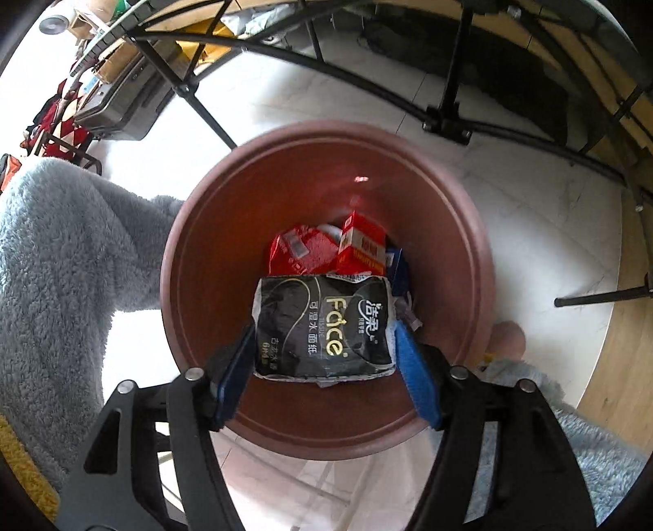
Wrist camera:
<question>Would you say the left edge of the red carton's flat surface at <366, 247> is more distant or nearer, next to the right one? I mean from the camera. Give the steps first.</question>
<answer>Normal (right, down, forward): (0.50, -0.46, -0.73)
Result: Nearer.</answer>
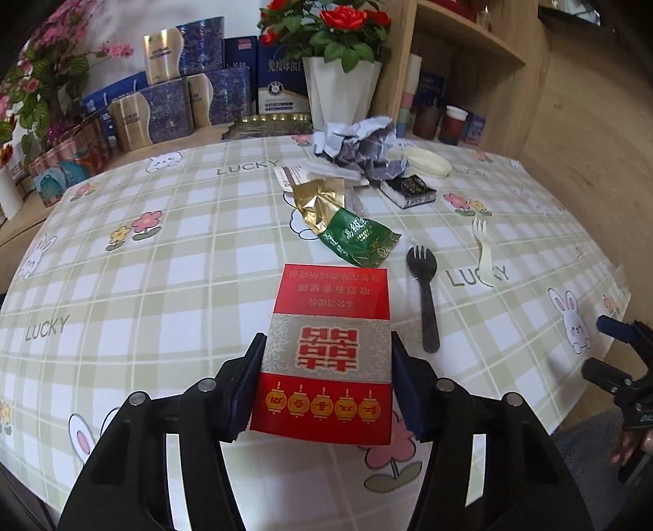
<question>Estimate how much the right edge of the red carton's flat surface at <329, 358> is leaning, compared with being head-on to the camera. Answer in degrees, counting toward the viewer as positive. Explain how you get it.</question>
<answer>Normal (right, down, forward): (0.03, -0.70, -0.72)
Result: -3</answer>
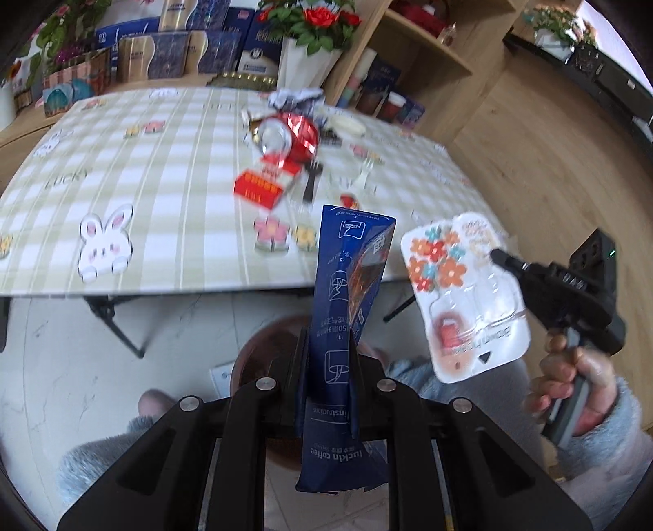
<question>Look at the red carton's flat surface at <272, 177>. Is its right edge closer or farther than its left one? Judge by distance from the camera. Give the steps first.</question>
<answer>Normal (right, down, forward): (0.40, -0.52, -0.75)
Result: Farther.</answer>
